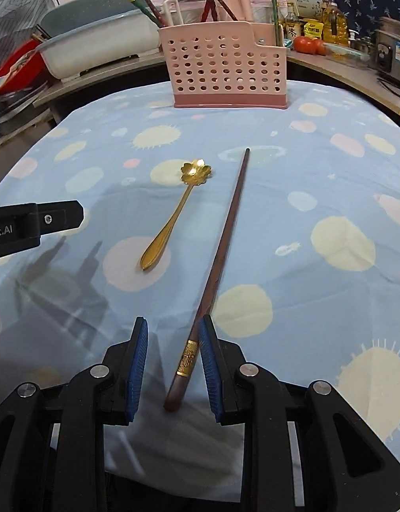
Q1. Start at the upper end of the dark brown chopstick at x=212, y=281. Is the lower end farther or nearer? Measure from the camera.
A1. nearer

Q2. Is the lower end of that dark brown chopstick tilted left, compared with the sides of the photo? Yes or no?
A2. yes

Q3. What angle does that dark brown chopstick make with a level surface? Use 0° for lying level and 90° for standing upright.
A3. 0°

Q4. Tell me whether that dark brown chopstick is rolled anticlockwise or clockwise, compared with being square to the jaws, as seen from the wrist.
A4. clockwise

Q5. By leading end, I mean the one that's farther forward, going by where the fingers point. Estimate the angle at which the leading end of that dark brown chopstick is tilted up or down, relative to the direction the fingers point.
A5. 44° up

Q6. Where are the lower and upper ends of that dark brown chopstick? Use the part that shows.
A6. x=167, y=411 and x=248, y=148

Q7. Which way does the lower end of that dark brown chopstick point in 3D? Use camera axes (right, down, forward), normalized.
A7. x=-0.28, y=0.79, z=-0.55

